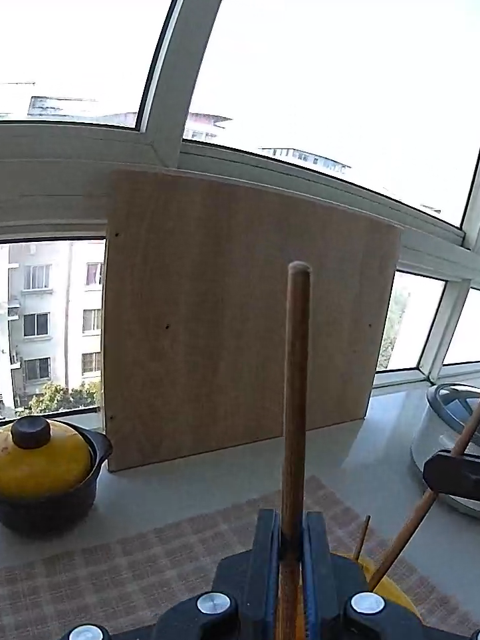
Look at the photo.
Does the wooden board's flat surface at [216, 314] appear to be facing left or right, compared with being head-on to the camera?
right
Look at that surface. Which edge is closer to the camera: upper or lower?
upper
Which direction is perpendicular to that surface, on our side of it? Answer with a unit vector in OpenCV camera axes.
x=0.53, y=0.21, z=-0.82
